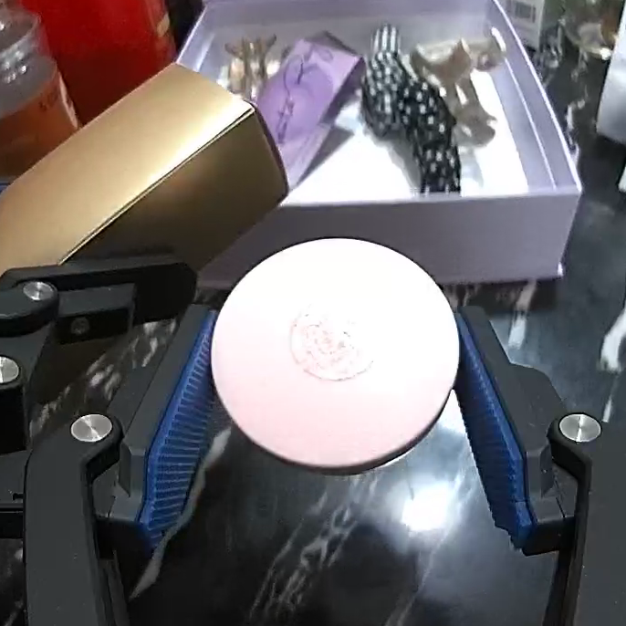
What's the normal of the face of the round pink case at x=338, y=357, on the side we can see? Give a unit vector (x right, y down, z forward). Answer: x=-0.11, y=-0.38, z=-0.92
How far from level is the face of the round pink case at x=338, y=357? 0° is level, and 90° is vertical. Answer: 11 degrees
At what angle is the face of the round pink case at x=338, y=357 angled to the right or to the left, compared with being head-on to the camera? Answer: 5 degrees to the left
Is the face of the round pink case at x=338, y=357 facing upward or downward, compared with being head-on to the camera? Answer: upward
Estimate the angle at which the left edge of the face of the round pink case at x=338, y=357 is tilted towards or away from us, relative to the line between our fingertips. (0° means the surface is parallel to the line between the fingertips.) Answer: 5 degrees away from us
